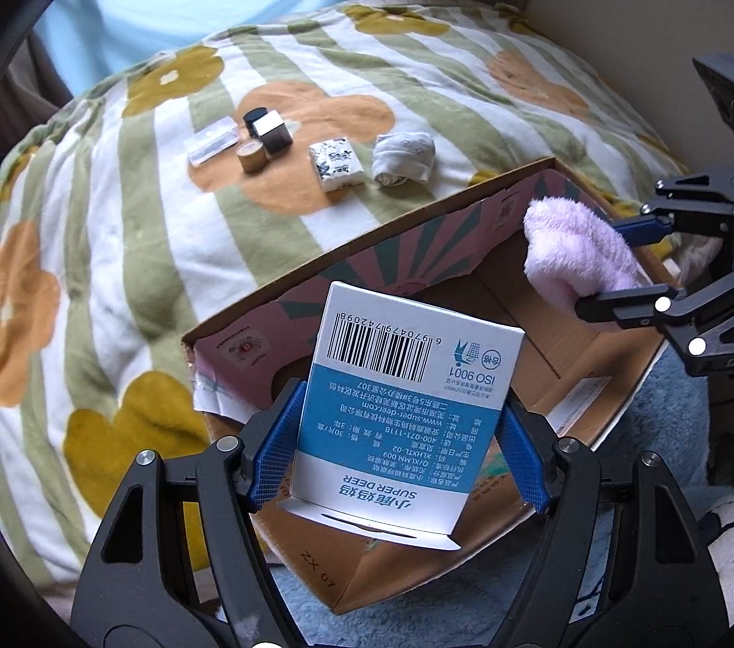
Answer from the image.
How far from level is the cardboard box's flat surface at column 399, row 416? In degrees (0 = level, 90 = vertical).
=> 19 degrees
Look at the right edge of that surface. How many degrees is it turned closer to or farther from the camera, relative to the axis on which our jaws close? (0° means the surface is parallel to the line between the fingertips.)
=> 4 degrees closer
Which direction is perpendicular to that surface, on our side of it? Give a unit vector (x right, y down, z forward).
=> [-0.16, 0.01, -0.99]
